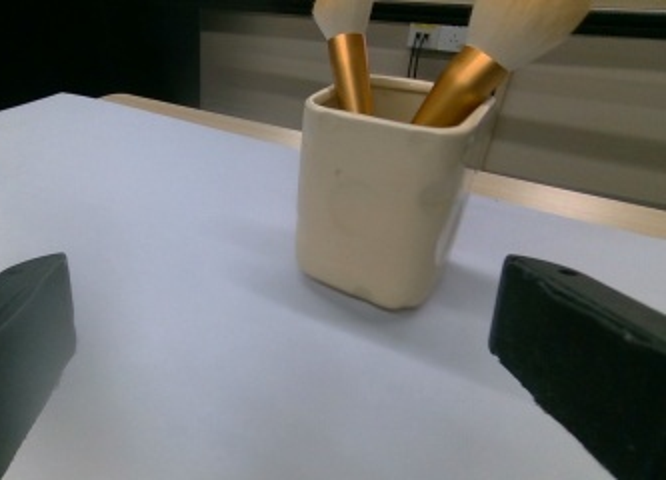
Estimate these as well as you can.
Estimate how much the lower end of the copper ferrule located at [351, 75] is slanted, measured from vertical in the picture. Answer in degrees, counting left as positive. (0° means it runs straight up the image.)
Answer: -9
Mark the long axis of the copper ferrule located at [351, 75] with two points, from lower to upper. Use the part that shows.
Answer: [357, 116] and [345, 33]
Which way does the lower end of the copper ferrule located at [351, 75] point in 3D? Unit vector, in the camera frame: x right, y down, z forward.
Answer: x=0.15, y=0.99, z=0.08
